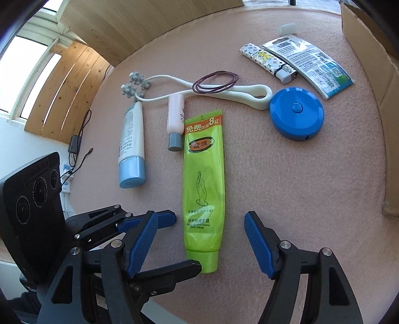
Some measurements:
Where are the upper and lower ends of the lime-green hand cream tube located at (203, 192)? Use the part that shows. (203, 110) and (203, 273)
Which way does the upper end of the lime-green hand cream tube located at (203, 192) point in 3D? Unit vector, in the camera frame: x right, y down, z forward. (0.00, -0.93, 0.36)
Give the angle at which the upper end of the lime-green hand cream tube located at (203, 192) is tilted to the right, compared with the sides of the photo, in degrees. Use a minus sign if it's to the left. 0
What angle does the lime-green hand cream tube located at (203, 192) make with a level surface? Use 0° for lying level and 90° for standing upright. 4 degrees
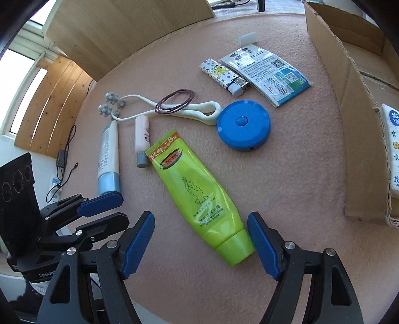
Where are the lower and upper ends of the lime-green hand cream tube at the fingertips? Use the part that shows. (244, 258) and (160, 137)
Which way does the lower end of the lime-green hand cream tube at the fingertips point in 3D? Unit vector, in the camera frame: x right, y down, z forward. (0.53, 0.69, -0.50)
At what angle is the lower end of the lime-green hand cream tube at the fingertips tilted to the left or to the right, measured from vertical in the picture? 35 degrees right
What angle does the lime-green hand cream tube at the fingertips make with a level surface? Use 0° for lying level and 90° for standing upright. 0 degrees
